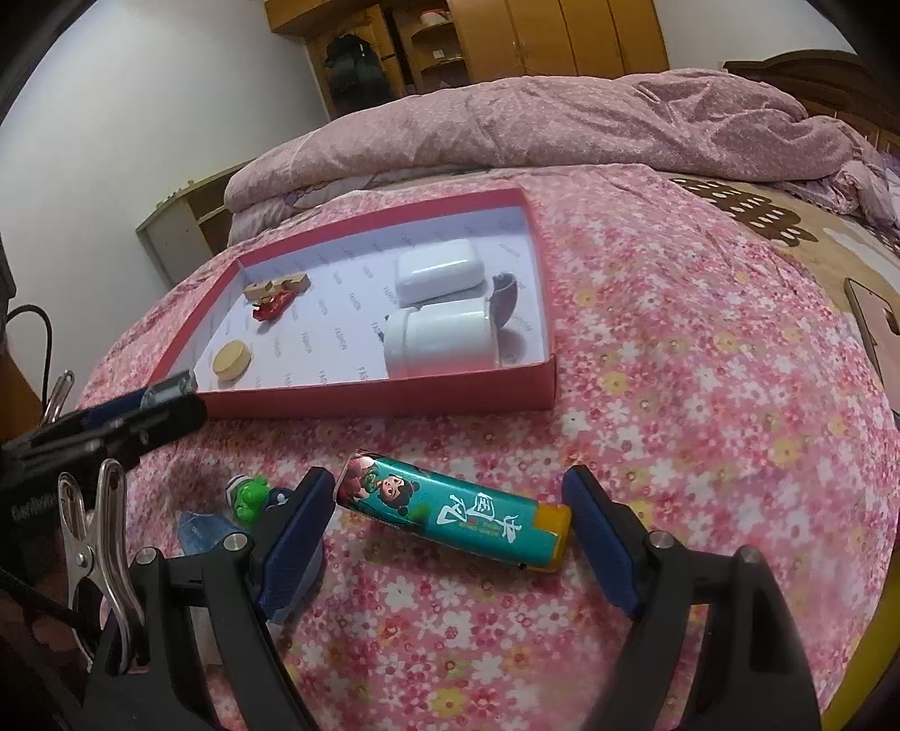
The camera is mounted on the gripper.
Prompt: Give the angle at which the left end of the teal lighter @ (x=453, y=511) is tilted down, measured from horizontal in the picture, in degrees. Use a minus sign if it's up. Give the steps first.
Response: Ends: left (x=341, y=471); right (x=567, y=542)
Result: -17

